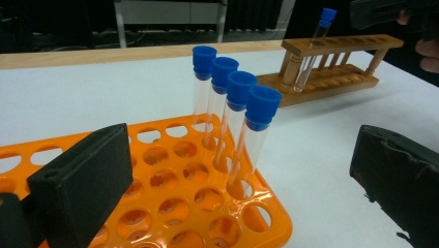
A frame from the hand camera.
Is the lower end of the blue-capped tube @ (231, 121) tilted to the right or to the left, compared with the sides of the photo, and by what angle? to the left by 15°
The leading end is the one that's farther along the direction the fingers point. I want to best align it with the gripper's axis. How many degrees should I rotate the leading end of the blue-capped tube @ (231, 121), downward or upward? turn it upward by 67°
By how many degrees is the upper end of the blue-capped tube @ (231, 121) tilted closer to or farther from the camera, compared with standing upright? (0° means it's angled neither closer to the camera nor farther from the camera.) 0°
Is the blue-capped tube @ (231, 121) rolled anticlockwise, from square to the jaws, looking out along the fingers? no
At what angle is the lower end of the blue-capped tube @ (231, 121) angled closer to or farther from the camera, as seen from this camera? farther from the camera by 41°
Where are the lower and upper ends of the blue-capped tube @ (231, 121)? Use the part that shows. (217, 170) and (245, 71)
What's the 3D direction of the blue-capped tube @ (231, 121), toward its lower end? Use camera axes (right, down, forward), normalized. [-0.17, 0.75, 0.64]
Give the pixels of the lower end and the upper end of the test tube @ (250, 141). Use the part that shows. (233, 197) and (267, 87)
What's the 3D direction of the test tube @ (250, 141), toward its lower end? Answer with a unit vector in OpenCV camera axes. [-0.12, 0.75, 0.66]
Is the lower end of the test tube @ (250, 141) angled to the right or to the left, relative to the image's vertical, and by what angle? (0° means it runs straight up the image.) to the left by 17°
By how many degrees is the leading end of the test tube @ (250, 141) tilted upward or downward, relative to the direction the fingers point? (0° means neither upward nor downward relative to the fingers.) downward by 66°
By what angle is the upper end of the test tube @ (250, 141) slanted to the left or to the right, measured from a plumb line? to the left by 1°
